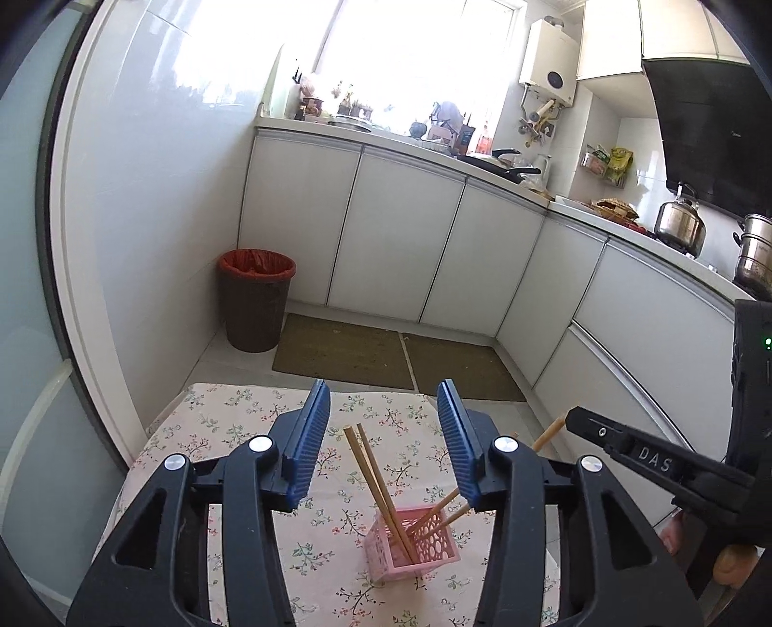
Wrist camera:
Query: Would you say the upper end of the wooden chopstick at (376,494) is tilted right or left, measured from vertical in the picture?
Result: Left.
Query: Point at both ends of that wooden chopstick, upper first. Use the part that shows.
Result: (346,426) and (409,560)
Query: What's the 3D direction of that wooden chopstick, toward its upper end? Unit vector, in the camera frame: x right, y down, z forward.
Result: x=-0.31, y=-0.95, z=-0.06
